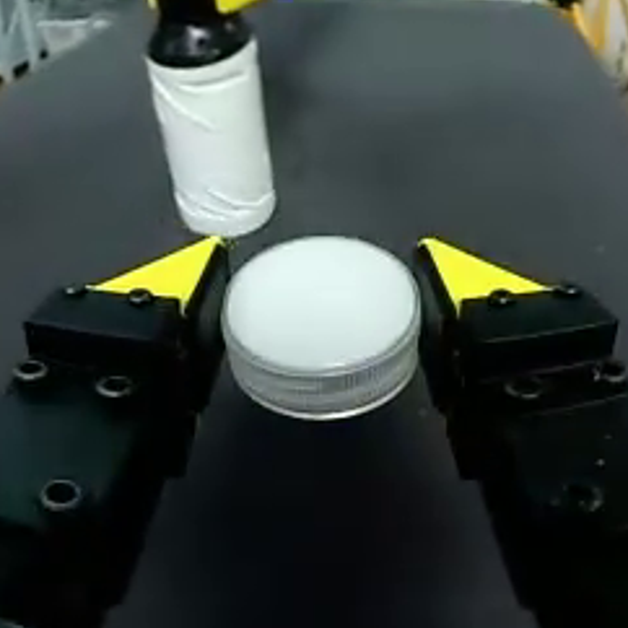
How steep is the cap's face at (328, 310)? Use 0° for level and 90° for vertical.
5°

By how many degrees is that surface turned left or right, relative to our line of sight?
0°

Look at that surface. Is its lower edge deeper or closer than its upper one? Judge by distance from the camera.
closer

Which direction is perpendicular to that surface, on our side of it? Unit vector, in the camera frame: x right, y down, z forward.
x=-0.01, y=-0.64, z=-0.76

